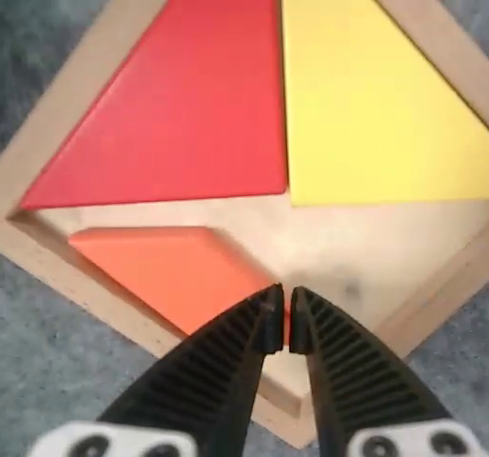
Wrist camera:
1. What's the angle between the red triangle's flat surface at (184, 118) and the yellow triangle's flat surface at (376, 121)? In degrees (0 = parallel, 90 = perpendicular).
1°.
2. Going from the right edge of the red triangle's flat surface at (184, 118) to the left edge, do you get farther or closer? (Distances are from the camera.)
Farther.
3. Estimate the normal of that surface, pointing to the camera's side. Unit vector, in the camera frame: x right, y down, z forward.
x=-0.09, y=0.32, z=-0.94
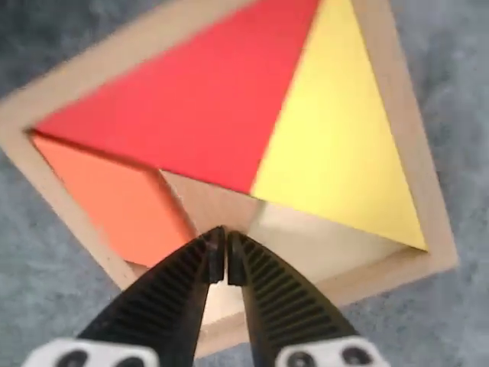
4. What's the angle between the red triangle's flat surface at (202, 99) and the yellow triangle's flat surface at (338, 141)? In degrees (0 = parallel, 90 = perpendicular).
1°.
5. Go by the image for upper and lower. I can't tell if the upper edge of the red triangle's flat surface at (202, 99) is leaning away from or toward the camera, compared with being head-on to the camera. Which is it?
Toward.
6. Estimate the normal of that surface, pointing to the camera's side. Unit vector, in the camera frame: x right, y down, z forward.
x=0.05, y=0.42, z=-0.91
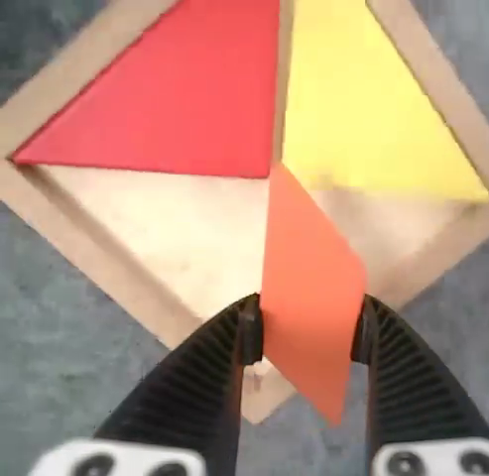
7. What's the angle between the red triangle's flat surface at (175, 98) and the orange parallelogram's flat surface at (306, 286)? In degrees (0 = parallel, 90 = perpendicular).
9°.
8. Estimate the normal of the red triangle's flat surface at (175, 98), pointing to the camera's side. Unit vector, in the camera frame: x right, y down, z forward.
x=-0.02, y=0.24, z=-0.97
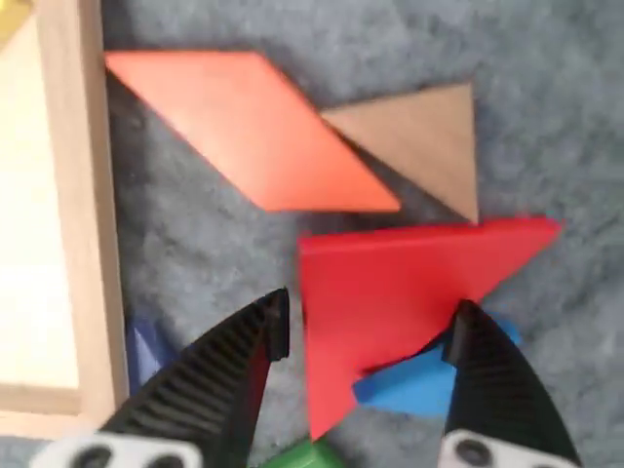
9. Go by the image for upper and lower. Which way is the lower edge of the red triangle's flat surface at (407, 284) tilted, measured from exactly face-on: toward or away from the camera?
Away.
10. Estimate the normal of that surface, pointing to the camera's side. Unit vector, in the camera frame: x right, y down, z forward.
x=0.03, y=0.59, z=-0.81
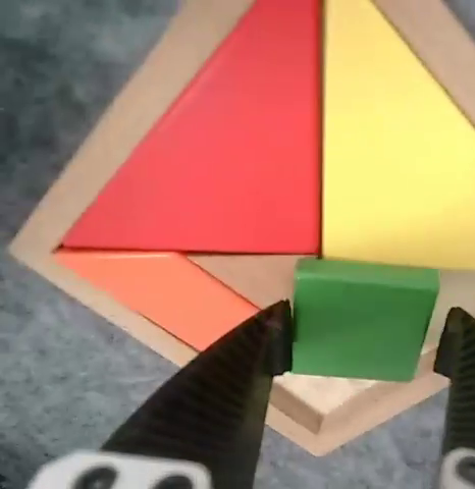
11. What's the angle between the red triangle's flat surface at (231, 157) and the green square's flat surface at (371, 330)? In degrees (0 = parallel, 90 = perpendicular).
3°.
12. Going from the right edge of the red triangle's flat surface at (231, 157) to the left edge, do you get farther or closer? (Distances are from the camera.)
Farther.
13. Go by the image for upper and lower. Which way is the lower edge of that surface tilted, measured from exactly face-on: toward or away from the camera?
Away.
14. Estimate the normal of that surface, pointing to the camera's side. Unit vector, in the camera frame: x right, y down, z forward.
x=-0.22, y=0.50, z=-0.84
